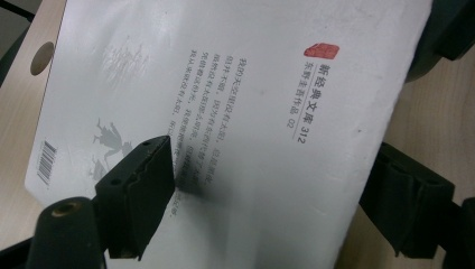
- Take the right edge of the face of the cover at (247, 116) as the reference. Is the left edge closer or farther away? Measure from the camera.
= Farther away.
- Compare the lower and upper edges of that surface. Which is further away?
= The upper edge.
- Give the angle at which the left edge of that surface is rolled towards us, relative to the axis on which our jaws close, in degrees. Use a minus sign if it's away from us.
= -29
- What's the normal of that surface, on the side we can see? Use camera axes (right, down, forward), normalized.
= [-0.49, -0.10, -0.87]
